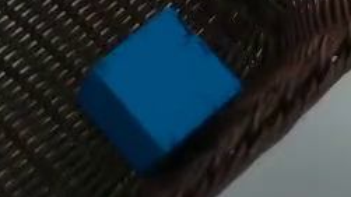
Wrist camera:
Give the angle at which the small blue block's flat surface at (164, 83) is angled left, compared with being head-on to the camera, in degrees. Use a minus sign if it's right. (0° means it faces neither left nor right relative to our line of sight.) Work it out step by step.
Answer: Normal (right, down, forward): (0.14, -0.41, -0.90)
Result: -8
